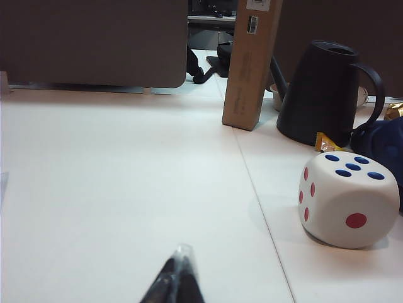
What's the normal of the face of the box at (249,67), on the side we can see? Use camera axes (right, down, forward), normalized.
(-0.42, 0.41, -0.81)
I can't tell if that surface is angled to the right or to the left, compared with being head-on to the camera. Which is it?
left
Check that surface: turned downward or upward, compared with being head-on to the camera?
down
